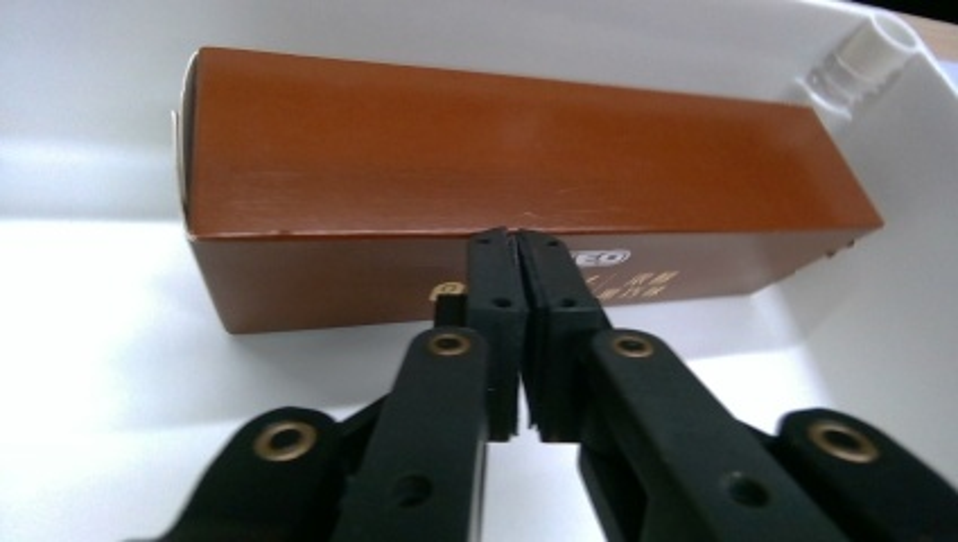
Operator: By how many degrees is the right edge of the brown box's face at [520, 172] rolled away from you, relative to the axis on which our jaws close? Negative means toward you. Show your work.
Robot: Normal (right, down, forward): [0.28, -0.45, -0.85]
Line between the fingertips: [1.00, 0.00, 0.00]
Result: 16
